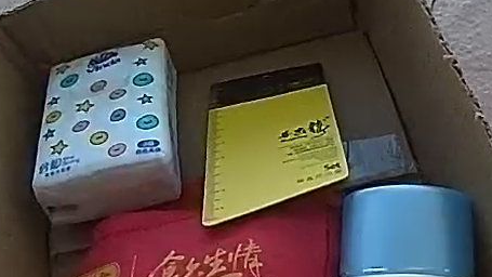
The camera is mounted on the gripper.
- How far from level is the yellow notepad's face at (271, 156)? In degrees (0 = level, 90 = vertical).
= 24°
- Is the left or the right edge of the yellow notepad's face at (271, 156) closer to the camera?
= right
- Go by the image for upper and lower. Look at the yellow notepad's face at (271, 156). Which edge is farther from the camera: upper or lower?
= upper
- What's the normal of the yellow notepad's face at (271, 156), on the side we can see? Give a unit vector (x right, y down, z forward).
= [-0.27, -0.81, -0.52]
